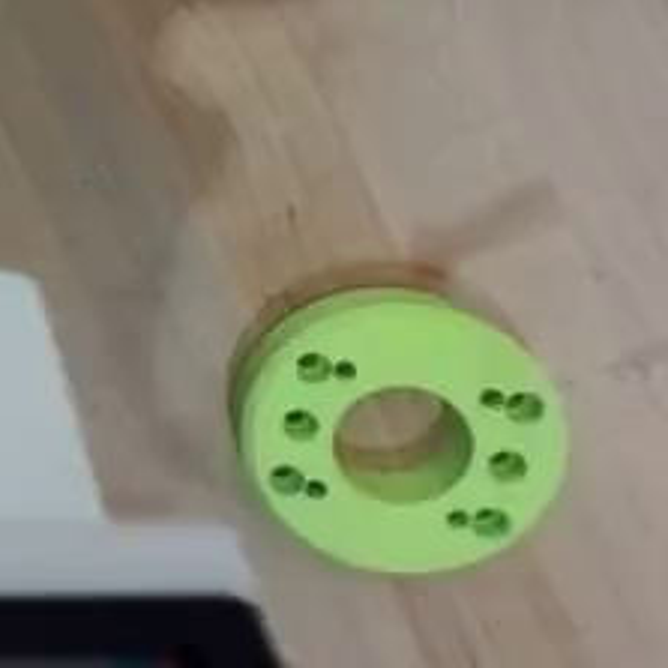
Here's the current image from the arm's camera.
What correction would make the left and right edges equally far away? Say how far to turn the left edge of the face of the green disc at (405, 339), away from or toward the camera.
Turn it 18° away from the camera
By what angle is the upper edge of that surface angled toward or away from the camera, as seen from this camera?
21° toward
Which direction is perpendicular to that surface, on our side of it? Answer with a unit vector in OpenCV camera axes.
x=0.24, y=0.35, z=-0.91
